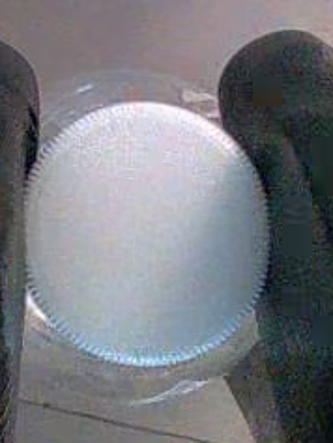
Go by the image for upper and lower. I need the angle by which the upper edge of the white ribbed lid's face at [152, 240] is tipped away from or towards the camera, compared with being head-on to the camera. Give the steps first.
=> Normal (right, down, forward): x=0.07, y=0.01, z=-1.00
Result: 2 degrees towards the camera
